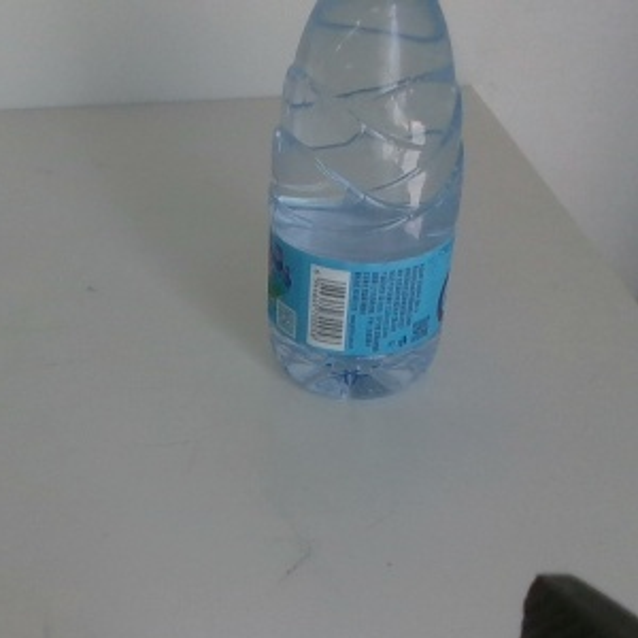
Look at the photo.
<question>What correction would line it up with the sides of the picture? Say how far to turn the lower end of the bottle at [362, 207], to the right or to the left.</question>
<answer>turn it 4 degrees right</answer>
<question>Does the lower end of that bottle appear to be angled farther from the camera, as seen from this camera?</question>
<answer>yep</answer>
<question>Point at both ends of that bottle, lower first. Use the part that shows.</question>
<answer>[349, 398] and [377, 1]</answer>
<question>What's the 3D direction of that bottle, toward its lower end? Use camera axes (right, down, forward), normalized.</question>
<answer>(-0.04, 0.94, 0.34)</answer>
